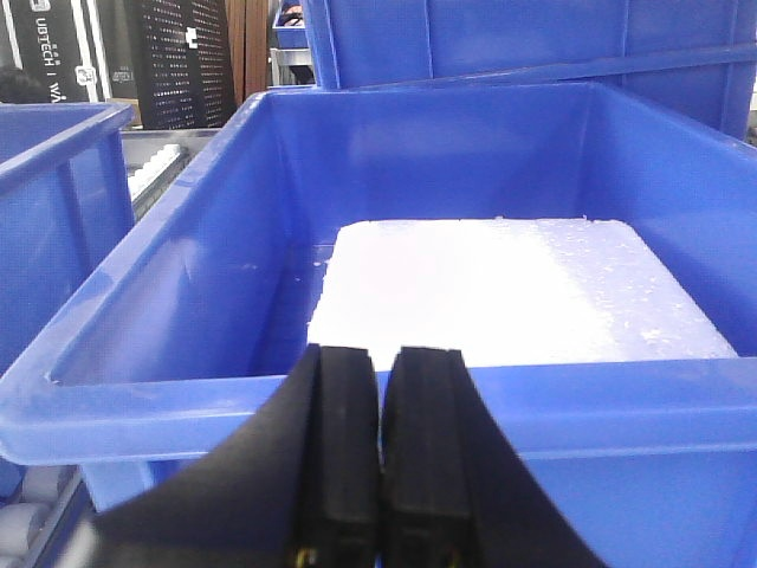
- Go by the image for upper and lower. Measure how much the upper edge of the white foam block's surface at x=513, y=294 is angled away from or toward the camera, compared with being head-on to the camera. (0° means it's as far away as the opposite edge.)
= 60 degrees away
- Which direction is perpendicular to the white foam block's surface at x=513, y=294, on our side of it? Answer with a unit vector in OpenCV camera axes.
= x=-0.03, y=-0.87, z=-0.49
